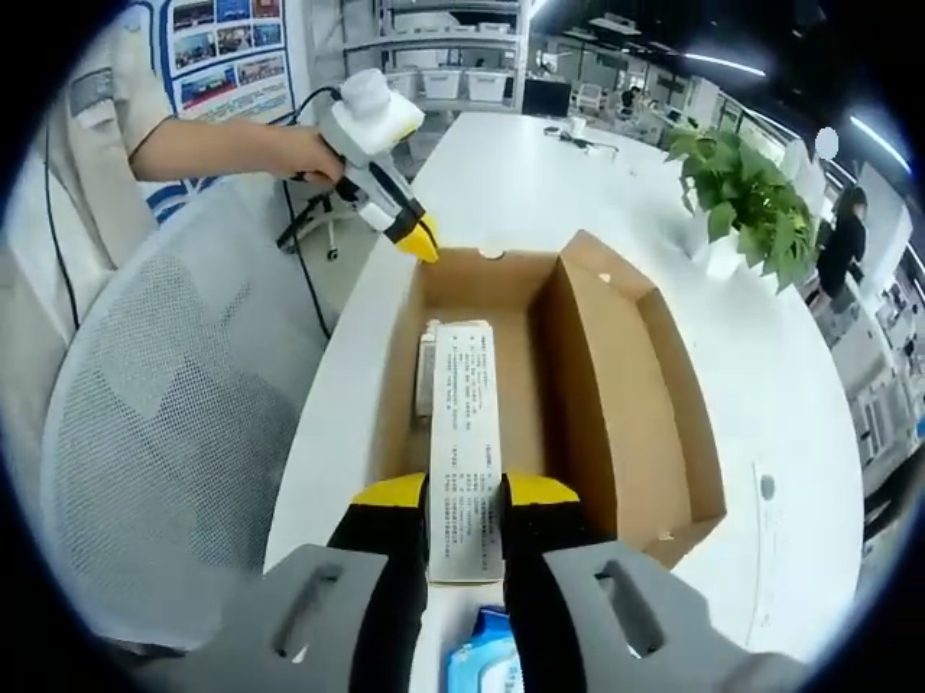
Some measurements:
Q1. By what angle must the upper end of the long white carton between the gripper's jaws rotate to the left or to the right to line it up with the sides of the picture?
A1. turn it 1° left

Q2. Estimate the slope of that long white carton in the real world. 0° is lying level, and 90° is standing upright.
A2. 3°

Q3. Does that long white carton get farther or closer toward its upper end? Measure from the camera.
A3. farther

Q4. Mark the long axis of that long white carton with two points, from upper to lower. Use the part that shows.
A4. (468, 321) and (463, 584)

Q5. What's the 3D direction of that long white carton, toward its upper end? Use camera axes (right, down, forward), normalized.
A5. [0.02, -0.78, 0.63]

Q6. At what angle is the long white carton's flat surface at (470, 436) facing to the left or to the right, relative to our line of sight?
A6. 1° left

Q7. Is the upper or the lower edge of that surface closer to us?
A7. lower

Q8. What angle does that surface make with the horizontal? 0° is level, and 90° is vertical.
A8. 4°

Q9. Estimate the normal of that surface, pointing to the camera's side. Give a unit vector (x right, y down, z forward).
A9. [-0.03, -0.62, -0.79]

